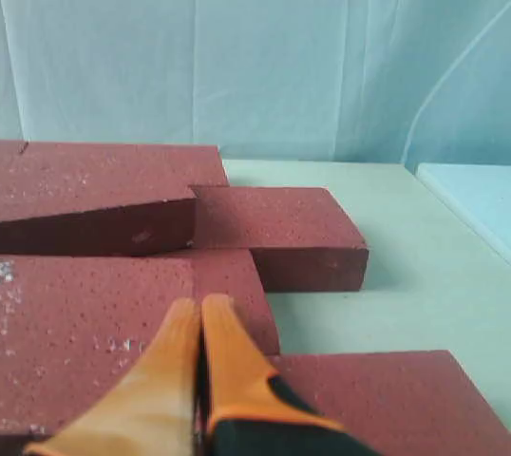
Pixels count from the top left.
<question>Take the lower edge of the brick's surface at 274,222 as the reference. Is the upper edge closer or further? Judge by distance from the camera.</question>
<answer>further</answer>
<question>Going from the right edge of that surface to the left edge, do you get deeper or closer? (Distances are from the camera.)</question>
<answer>closer</answer>
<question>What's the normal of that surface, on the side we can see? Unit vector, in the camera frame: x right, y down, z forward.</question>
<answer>[0.11, -0.84, -0.53]</answer>
